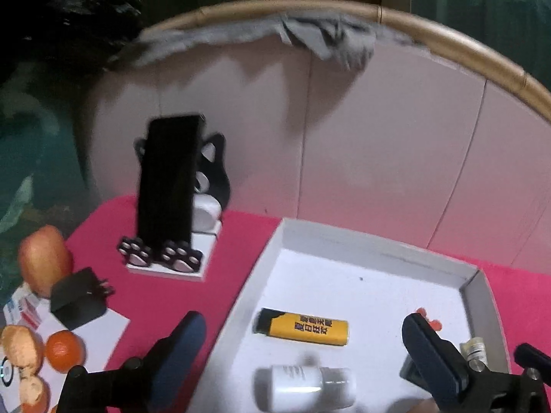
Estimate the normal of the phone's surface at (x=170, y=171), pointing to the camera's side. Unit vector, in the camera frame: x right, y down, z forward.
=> x=-0.06, y=-0.01, z=-1.00
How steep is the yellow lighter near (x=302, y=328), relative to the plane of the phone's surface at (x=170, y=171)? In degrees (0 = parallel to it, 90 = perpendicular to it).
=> 6°
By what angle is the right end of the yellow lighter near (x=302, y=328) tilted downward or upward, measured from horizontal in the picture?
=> 9° down
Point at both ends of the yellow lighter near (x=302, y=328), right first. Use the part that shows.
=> (x=348, y=334) and (x=257, y=319)
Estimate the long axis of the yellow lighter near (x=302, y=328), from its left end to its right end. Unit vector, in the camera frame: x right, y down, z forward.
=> x=0.97, y=0.15, z=-0.17
